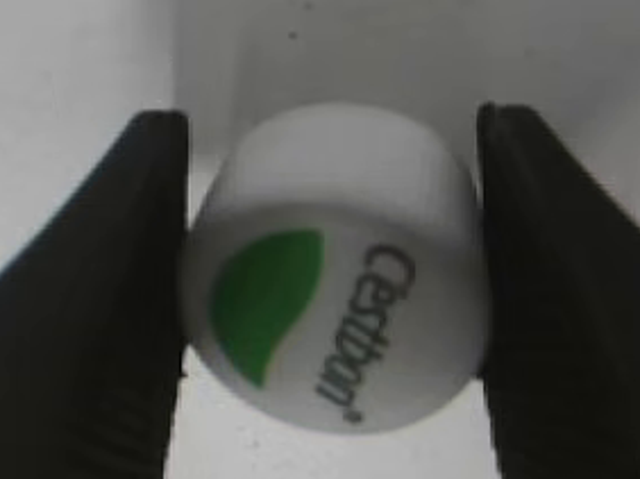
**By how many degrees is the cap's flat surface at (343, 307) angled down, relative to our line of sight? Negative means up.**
35

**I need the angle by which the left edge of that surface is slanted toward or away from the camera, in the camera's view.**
9° away

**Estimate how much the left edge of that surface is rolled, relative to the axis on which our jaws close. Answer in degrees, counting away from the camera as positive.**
9

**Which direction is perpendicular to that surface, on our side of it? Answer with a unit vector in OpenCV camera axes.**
(-0.15, 0.52, -0.84)

